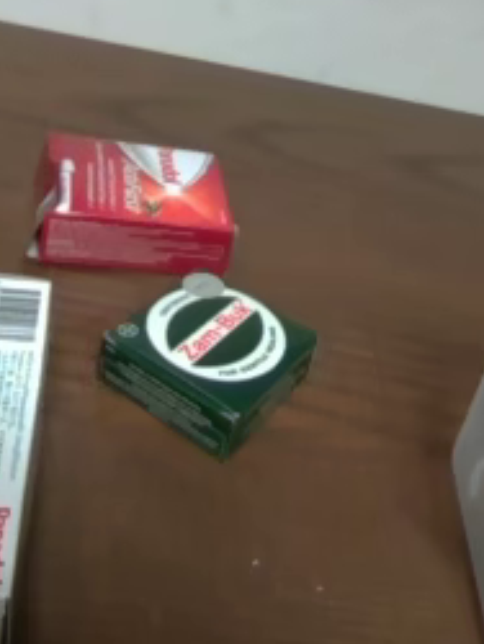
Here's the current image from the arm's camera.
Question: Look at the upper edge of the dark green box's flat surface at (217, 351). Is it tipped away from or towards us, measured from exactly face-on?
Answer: Away

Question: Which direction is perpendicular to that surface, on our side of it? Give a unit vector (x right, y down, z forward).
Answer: x=0.19, y=-0.70, z=-0.68

